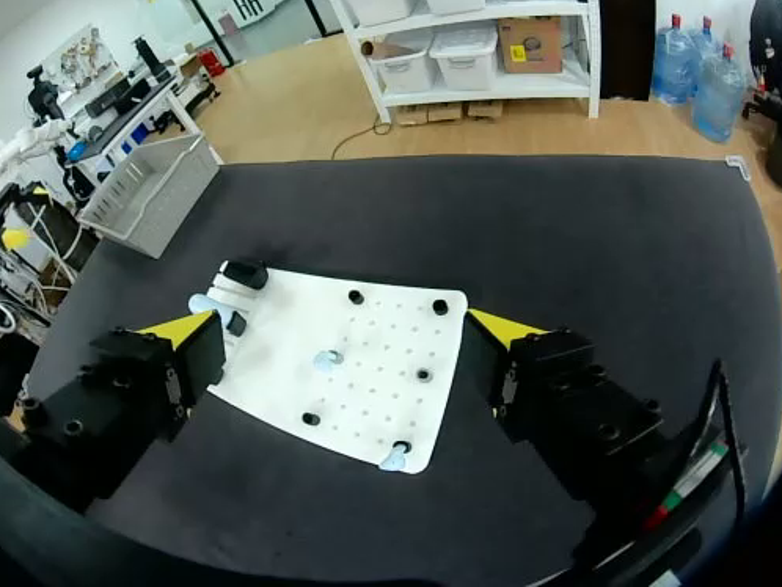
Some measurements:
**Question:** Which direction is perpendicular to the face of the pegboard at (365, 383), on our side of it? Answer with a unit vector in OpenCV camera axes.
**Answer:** [-0.27, -0.43, -0.86]

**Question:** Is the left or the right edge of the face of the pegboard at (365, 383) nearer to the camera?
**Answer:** right

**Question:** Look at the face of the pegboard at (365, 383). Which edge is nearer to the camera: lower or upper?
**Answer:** lower

